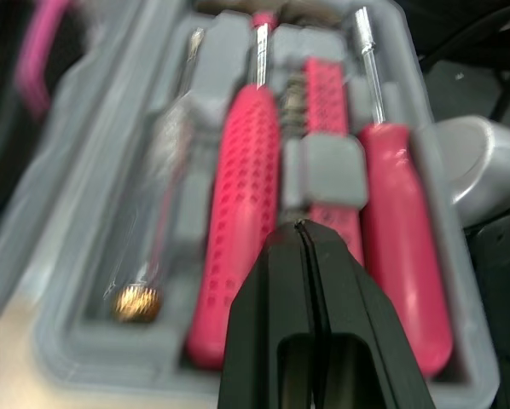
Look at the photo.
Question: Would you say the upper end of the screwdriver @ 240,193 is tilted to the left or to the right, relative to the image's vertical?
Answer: right

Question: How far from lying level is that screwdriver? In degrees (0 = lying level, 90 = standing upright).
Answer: 4 degrees

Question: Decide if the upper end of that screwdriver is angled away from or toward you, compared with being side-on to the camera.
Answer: away

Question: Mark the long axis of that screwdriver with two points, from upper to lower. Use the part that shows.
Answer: 272,14 and 209,368

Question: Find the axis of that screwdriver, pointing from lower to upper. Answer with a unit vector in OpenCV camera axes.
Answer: (0.12, -0.82, 0.56)

